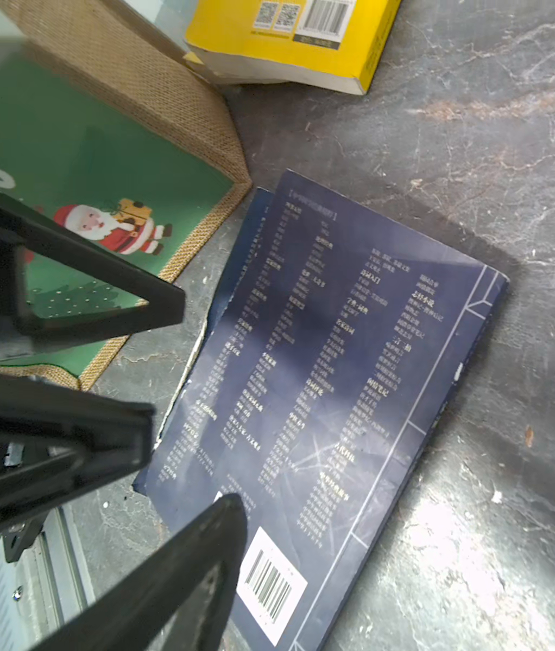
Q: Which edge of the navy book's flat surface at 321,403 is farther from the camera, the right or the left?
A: left
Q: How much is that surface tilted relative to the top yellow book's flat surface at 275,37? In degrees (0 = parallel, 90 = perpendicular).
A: 10°
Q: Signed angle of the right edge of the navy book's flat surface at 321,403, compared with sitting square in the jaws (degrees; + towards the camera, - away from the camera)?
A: 24
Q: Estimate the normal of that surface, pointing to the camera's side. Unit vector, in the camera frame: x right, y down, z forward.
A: (-0.72, -0.10, -0.68)
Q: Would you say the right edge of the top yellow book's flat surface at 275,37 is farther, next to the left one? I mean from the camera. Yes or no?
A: no
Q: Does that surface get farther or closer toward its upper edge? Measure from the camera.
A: farther
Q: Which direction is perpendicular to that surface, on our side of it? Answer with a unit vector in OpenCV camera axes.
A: (-0.60, -0.10, -0.80)
